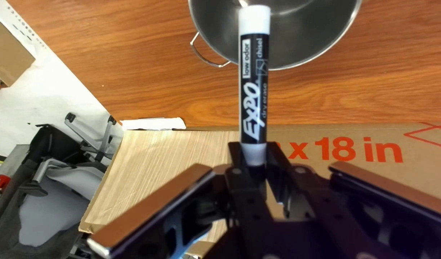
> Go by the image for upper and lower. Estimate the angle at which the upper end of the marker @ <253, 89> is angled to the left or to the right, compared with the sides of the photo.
to the right by 1 degree
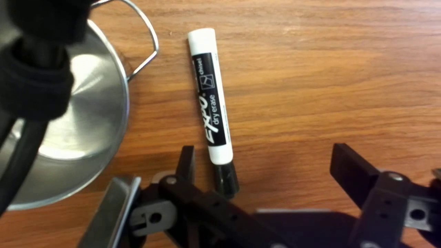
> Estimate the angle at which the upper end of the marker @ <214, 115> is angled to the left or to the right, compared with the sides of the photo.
to the left by 10 degrees
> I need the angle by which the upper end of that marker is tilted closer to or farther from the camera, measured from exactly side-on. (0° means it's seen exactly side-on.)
closer to the camera by 9 degrees
